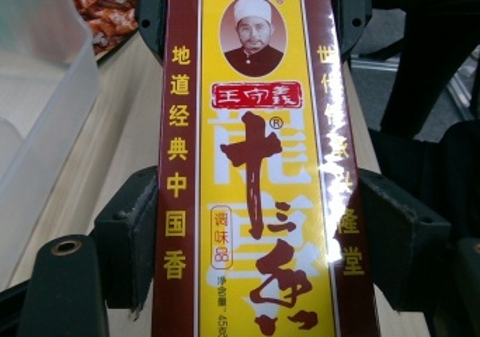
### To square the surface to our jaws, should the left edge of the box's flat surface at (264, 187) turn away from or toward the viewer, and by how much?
0 degrees

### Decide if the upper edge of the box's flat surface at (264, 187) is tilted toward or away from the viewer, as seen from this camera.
away

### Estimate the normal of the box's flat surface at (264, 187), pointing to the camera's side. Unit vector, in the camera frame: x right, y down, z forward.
[0.03, -0.26, -0.97]

